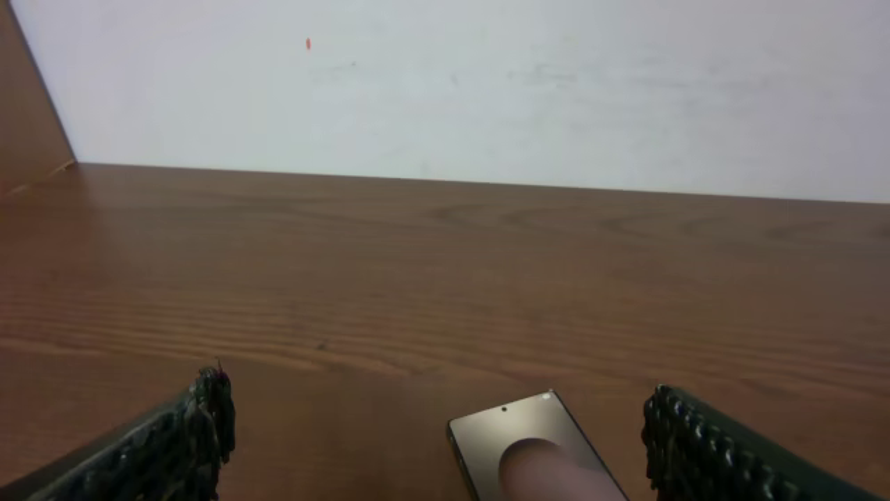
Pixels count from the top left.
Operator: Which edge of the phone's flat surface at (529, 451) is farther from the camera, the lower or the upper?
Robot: upper
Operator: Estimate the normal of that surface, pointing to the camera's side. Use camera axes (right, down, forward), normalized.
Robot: (0.01, -0.84, -0.55)
